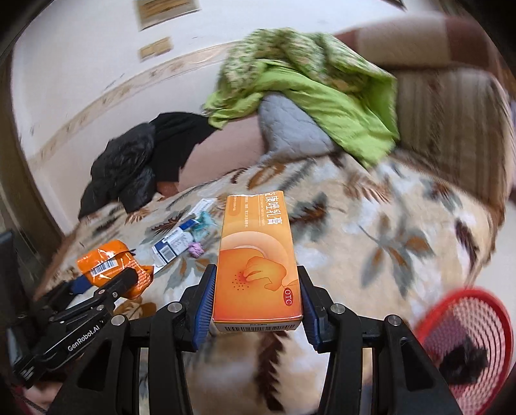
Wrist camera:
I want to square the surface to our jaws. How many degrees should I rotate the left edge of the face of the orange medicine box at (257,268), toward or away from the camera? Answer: Turn it toward the camera by 5°.
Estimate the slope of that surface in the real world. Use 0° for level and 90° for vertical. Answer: 15°.
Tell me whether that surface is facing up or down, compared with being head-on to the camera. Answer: Up.
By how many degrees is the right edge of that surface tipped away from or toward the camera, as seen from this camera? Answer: Toward the camera by 5°.
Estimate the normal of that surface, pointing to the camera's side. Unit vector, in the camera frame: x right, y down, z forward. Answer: x=-0.07, y=-0.74, z=-0.67
